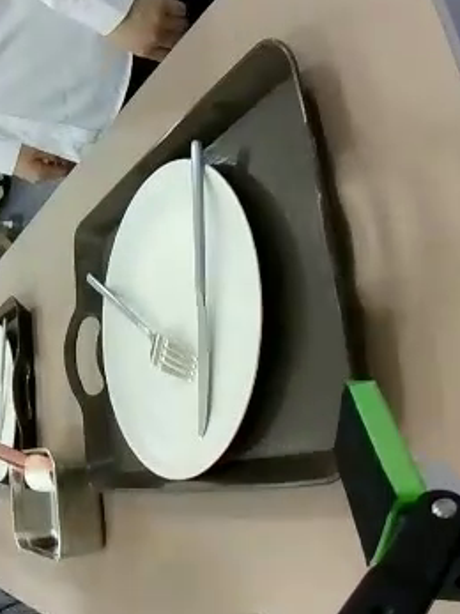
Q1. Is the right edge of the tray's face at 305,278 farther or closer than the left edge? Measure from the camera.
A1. Closer

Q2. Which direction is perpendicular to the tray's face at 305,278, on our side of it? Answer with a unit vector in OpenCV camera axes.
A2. x=-0.78, y=-0.05, z=-0.63

